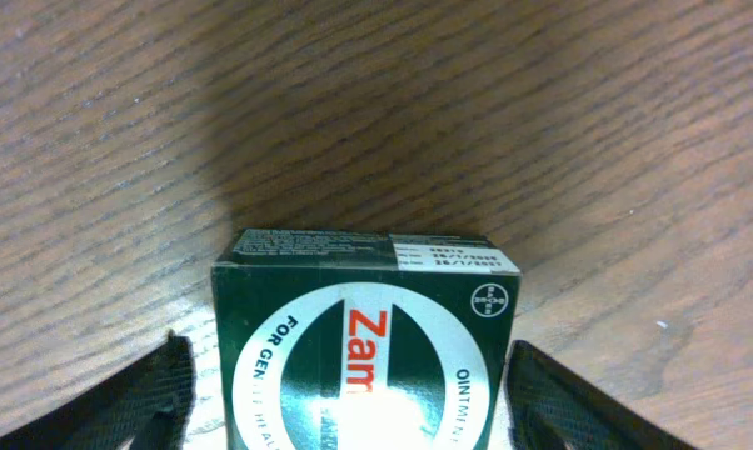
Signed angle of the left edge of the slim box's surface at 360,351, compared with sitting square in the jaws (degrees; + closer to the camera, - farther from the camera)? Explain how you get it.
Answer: Normal (right, down, forward): [0.11, 0.23, -0.97]
Line between the fingertips: [1.00, 0.01, 0.06]
Result: 3
